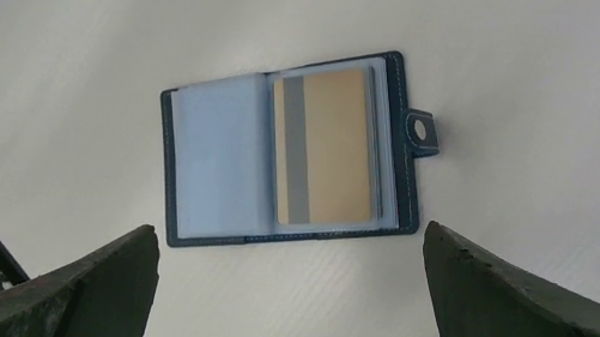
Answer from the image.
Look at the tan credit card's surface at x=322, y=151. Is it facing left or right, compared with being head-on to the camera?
left
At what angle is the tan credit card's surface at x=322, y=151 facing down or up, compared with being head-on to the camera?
up by 8 degrees
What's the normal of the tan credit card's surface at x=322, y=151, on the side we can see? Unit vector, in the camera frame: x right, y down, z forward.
(-0.32, -0.10, -0.94)
